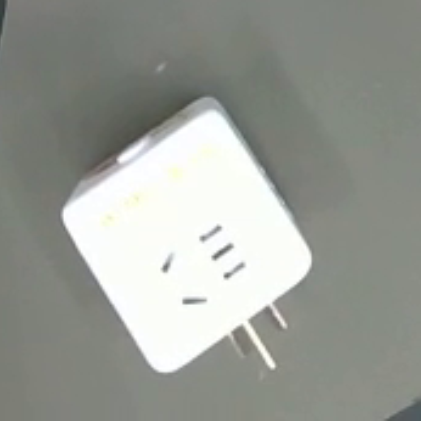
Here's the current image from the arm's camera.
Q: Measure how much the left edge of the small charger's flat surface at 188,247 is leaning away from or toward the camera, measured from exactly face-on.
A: toward by 2 degrees
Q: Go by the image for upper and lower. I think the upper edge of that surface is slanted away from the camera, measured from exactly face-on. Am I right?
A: no
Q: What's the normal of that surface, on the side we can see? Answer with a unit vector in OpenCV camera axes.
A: (0.05, 0.22, -0.97)
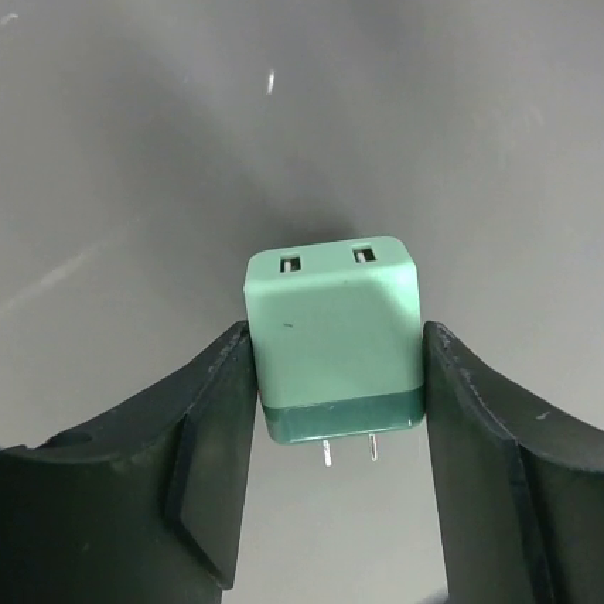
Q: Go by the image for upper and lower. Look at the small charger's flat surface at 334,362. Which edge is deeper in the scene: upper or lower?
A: lower
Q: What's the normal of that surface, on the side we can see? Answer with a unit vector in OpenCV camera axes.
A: (-0.03, 0.32, -0.95)
